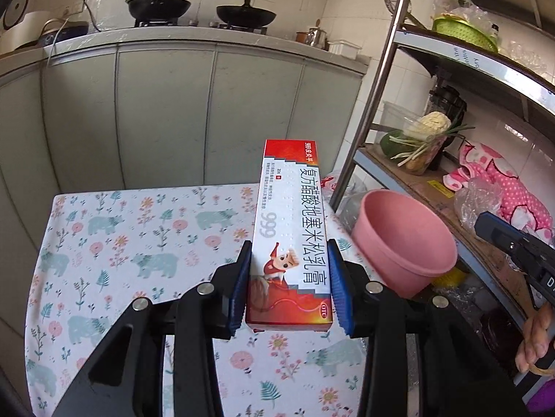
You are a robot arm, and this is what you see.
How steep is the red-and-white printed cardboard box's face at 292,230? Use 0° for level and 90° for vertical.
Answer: 19°
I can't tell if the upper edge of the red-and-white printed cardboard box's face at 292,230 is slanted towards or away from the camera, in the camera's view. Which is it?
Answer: away from the camera
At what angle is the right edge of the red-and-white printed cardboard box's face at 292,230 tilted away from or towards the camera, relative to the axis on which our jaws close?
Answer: 0°
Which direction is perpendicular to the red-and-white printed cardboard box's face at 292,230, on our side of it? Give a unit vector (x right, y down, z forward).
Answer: x=-0.04, y=-0.61, z=-0.79
